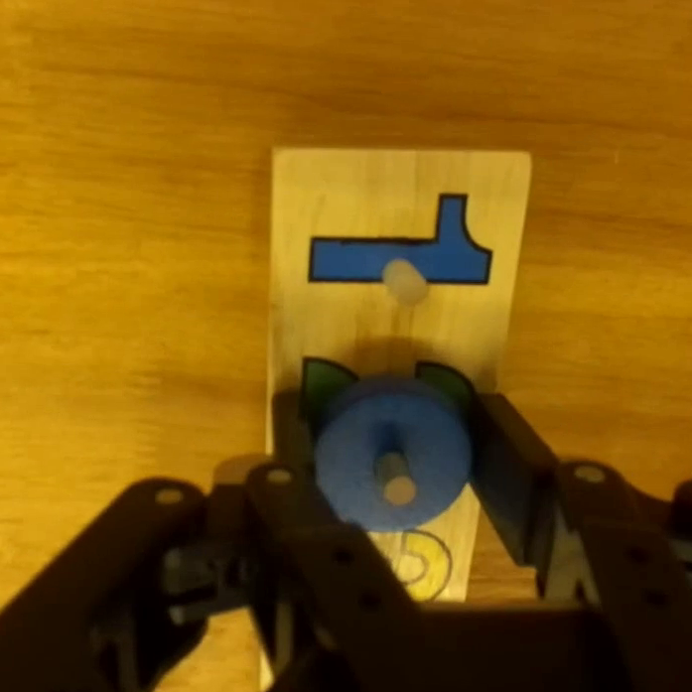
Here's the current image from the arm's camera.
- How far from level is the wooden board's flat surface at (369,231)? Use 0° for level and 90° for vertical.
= 4 degrees.
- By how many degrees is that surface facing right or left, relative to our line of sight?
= Right by 10 degrees.
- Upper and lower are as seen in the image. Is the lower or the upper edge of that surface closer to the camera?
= Upper.
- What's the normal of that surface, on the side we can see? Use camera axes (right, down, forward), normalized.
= [0.14, 0.30, -0.94]
